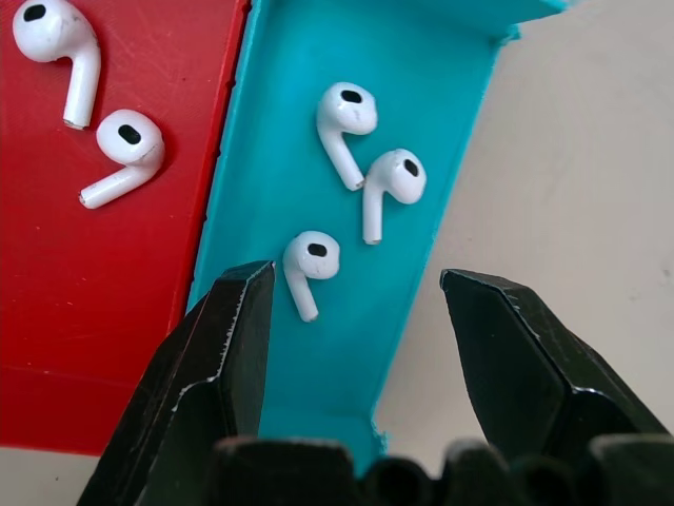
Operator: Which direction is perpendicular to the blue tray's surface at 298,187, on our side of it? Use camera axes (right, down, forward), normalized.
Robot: [0.17, 0.27, -0.95]
